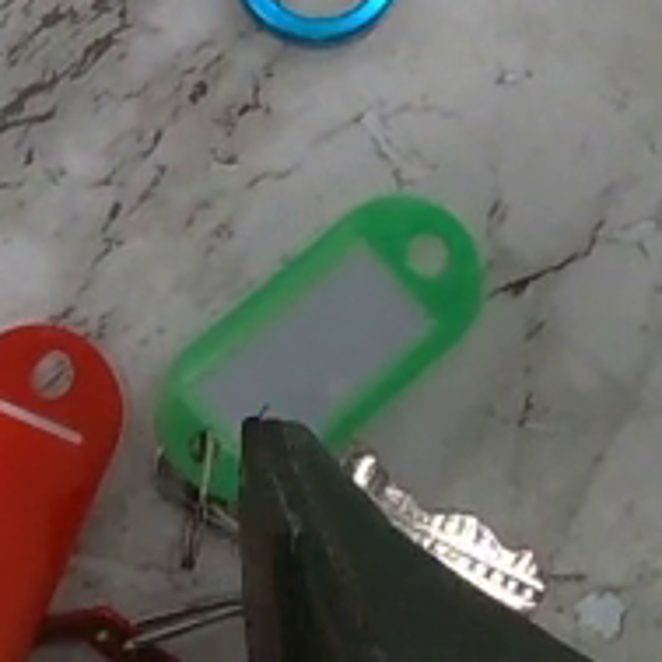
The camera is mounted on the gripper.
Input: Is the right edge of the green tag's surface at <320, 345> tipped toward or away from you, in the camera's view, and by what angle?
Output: Away by 12°
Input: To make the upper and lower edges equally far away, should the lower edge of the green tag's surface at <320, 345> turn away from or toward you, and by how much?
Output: Turn it away from me by 1°
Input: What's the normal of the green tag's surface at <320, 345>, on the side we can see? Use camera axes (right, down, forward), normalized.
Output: [0.21, -0.03, -0.98]
